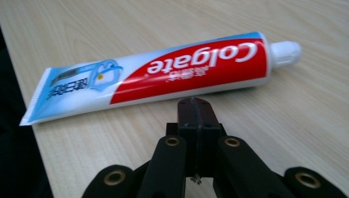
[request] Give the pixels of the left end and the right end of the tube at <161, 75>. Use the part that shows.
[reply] <13, 102> and <301, 51>
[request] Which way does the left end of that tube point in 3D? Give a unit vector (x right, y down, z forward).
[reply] [-0.97, 0.15, 0.18]
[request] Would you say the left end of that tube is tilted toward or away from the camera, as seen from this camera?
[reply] away from the camera
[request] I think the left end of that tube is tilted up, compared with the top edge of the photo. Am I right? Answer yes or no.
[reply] no
